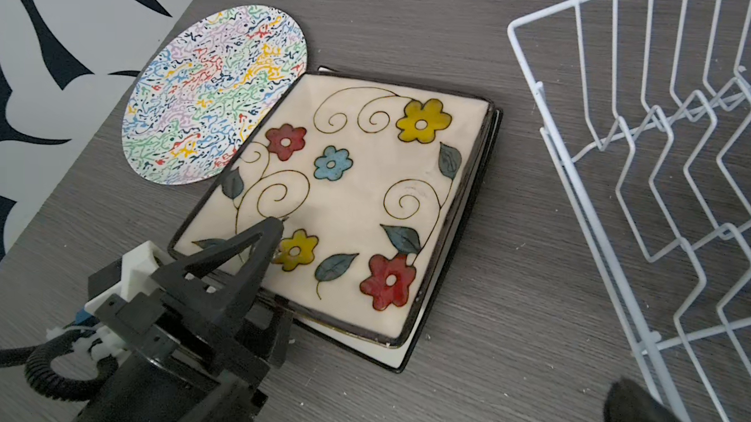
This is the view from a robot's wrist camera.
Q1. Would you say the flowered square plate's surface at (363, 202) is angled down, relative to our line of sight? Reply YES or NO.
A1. NO

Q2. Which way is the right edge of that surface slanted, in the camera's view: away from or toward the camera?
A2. toward the camera

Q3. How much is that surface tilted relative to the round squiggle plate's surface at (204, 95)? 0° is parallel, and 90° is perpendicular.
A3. 2°

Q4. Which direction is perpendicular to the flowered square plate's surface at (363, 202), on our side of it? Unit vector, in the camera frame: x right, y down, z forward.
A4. x=-0.34, y=-0.40, z=-0.85

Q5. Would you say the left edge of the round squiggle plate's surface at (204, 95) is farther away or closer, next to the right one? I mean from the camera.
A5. farther away

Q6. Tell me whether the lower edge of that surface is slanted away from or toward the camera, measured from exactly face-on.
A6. toward the camera

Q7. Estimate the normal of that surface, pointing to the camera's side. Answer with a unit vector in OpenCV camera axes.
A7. x=-0.34, y=-0.36, z=-0.87

